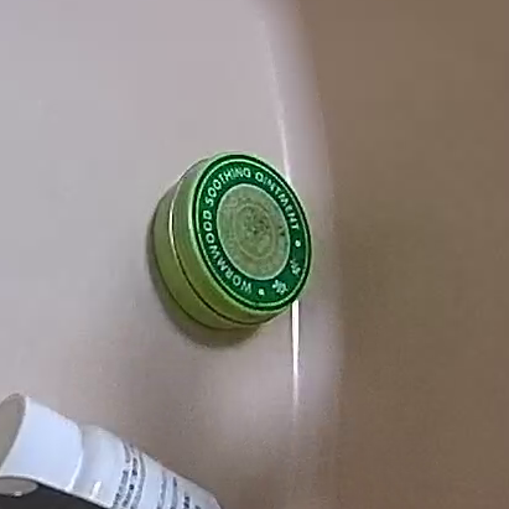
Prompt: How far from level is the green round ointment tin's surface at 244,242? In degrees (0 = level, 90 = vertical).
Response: 1°.

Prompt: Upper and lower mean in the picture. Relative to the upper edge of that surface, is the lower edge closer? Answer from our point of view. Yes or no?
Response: Yes.

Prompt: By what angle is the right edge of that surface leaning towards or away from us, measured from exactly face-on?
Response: 38° away from us.

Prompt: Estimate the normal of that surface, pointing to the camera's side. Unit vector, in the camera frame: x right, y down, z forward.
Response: x=0.60, y=-0.28, z=-0.75

